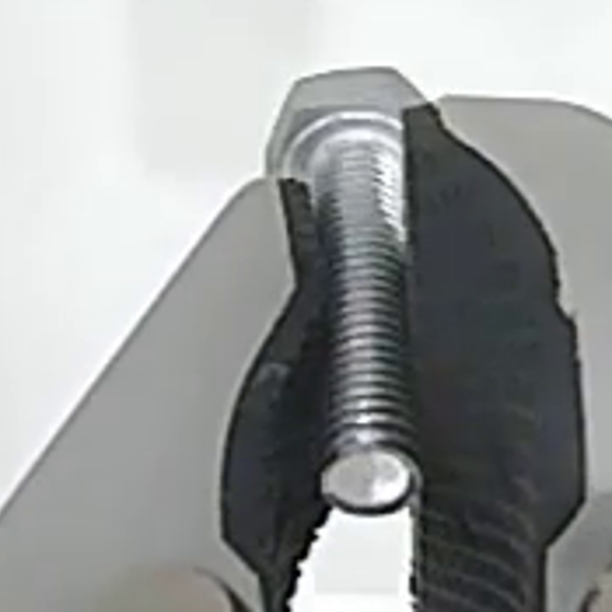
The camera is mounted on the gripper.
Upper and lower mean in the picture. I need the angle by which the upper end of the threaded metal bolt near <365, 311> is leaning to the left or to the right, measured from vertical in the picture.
4 degrees to the left
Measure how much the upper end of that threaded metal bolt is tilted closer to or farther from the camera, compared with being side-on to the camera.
9 degrees farther from the camera
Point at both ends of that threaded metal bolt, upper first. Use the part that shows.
<351, 112> and <378, 513>
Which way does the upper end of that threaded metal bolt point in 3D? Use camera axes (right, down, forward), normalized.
(-0.06, -0.99, 0.16)
